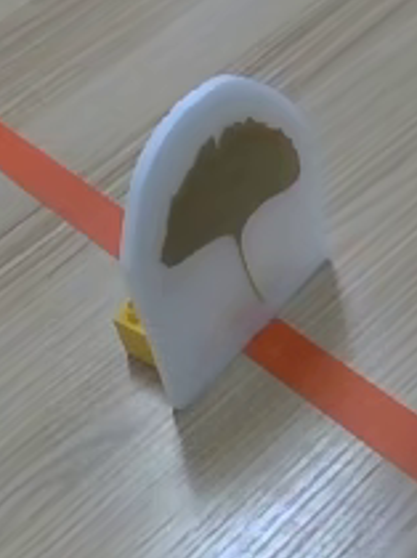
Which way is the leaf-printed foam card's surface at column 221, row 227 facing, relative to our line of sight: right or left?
Right.
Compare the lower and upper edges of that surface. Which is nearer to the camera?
Upper.
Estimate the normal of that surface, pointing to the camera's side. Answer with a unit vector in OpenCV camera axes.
[0.71, 0.38, -0.59]
